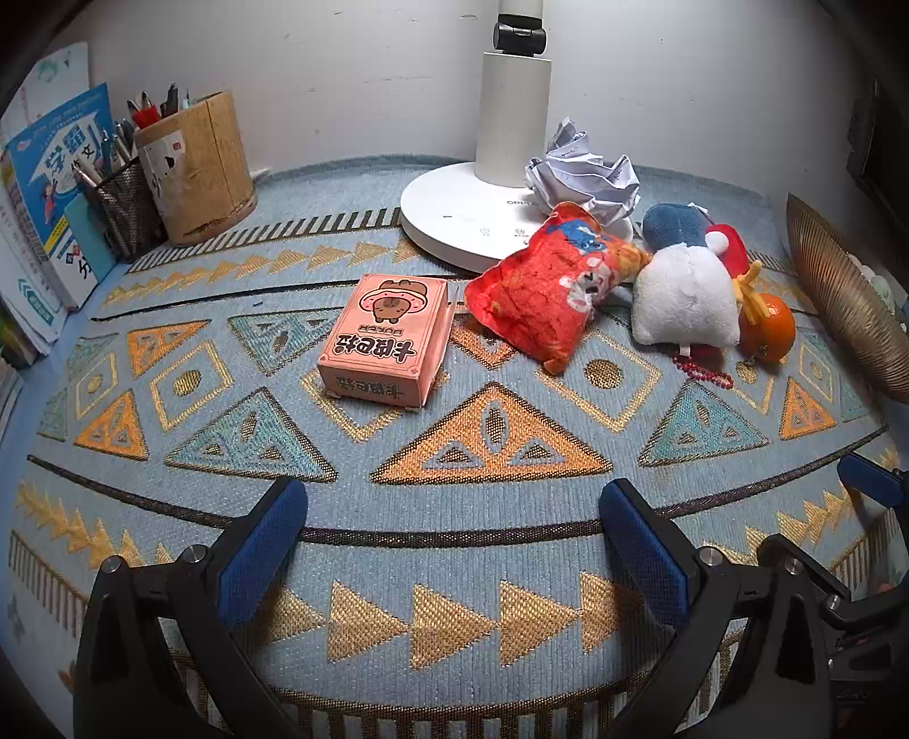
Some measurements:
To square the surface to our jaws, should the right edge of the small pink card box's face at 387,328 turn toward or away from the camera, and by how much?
0 degrees
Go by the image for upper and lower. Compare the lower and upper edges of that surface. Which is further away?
the upper edge
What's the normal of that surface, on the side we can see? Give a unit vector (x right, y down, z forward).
x=0.02, y=-0.60, z=-0.80
